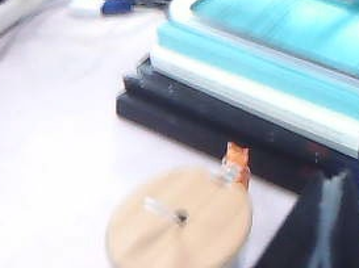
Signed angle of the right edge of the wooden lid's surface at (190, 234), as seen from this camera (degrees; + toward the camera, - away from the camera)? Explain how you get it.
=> Normal (right, down, forward): (-0.09, -0.72, -0.68)
Result: 7
